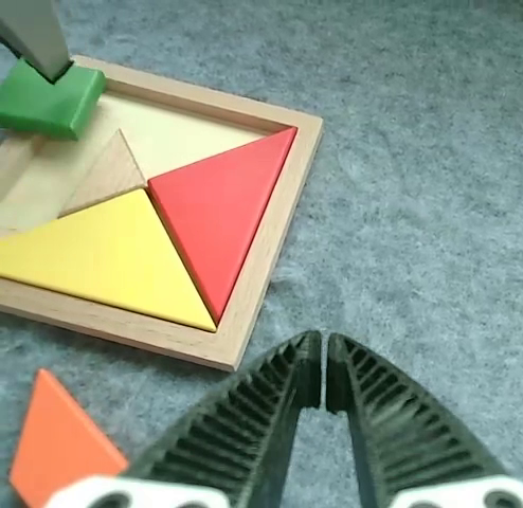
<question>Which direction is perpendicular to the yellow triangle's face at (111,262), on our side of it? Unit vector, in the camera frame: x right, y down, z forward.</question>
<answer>x=-0.04, y=-0.49, z=-0.87</answer>
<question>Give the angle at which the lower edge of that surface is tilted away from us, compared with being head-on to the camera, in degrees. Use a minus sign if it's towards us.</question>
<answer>-29</answer>
